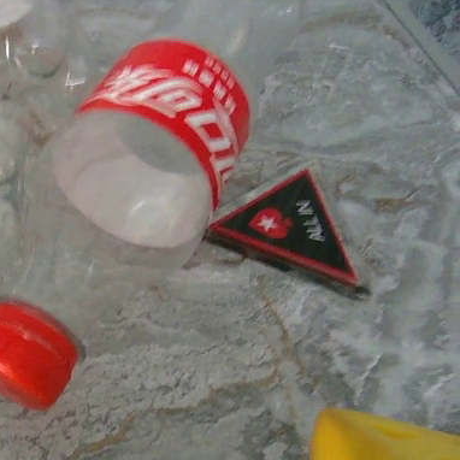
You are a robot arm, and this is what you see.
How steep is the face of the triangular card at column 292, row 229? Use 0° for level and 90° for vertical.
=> 1°
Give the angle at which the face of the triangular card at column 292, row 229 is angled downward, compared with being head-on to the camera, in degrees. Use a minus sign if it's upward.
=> -39
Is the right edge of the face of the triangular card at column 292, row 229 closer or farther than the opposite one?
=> farther
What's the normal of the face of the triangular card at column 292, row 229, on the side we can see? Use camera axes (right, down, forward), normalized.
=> (0.24, -0.59, -0.77)
